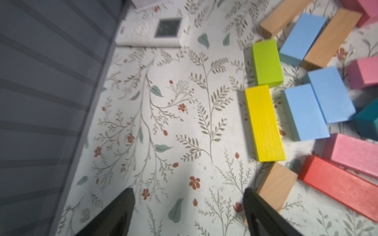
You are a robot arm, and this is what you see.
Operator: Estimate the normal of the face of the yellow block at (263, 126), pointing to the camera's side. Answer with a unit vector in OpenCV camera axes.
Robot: (-0.26, -0.21, -0.94)
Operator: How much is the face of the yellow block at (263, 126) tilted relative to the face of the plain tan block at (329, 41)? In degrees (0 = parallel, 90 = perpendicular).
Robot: 1°
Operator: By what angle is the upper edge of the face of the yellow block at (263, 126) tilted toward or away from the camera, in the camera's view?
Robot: Away by 10°
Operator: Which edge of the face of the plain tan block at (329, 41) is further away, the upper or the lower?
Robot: Upper
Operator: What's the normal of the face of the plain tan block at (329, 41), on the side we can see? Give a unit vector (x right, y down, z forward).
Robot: (-0.28, -0.22, -0.94)
